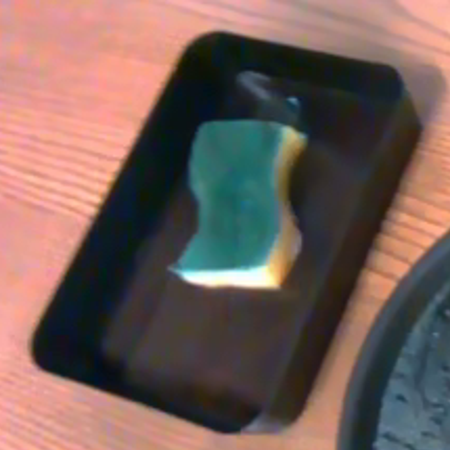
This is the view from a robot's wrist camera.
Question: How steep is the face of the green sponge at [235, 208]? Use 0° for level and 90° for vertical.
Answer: 2°

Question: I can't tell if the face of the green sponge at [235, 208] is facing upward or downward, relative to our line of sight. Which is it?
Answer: Up

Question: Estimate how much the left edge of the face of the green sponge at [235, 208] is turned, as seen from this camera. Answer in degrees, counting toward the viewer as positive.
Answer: -39

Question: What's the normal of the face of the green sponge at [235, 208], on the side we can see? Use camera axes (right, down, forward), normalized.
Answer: (-0.59, -0.38, -0.71)

